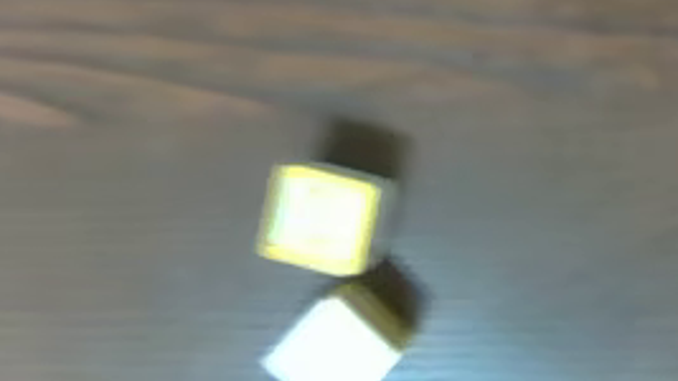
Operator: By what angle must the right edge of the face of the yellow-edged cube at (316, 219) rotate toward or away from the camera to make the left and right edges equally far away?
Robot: Turn it away from the camera by 16°.
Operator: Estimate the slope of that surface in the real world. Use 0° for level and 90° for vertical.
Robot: 4°.
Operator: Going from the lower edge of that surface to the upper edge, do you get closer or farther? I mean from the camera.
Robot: Closer.
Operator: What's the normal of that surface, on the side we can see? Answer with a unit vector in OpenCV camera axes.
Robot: (-0.24, 0.12, -0.96)
